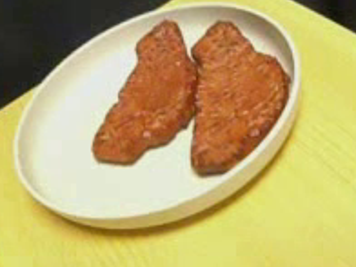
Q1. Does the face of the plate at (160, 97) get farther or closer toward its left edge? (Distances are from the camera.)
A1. farther

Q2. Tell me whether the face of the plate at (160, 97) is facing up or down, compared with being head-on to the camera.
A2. up

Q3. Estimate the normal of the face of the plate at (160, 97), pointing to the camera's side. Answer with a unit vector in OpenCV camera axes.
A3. [-0.50, -0.57, -0.65]

